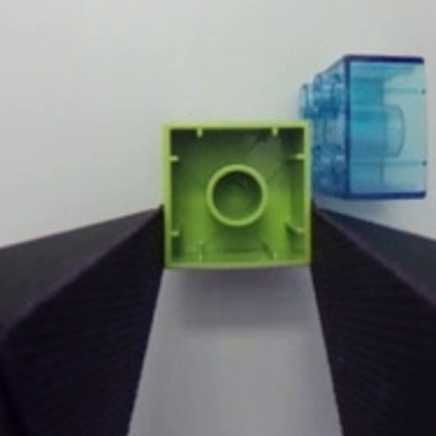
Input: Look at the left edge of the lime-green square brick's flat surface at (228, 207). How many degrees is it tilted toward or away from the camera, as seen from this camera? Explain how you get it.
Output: Normal (right, down, forward): [0.02, 0.15, -0.99]
Result: Toward by 3 degrees.
